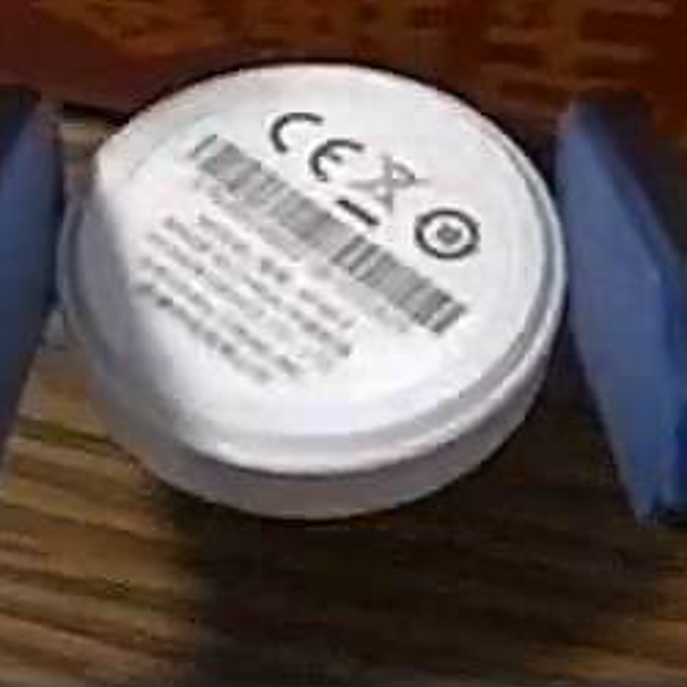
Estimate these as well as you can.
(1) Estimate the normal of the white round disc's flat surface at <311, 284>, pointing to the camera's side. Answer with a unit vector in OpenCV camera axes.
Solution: (0.02, -0.59, -0.81)
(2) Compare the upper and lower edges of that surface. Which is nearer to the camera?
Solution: The lower edge.
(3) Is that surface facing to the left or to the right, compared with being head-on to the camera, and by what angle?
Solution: 1 degree to the right.
